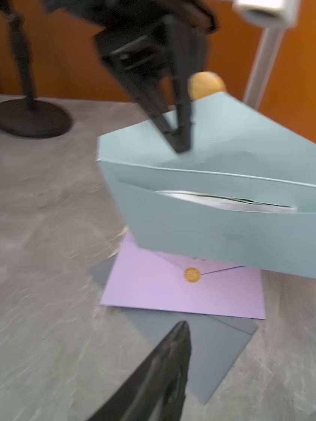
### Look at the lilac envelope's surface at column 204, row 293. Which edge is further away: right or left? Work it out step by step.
Normal (right, down, forward): [0.17, -0.66, -0.73]
Result: Right.

